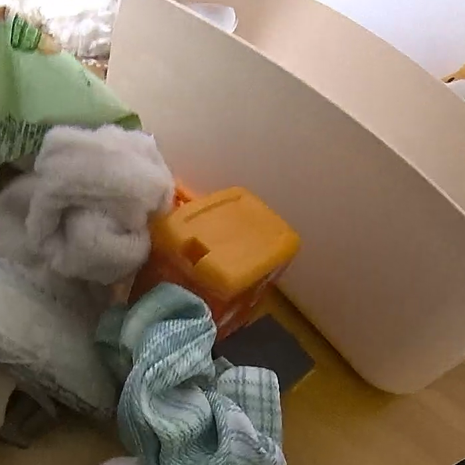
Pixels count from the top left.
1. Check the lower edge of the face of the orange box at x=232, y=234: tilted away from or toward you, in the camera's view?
toward
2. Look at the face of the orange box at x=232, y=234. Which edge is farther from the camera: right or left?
right
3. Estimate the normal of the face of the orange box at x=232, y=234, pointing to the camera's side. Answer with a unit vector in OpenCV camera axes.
(0.37, -0.68, -0.63)
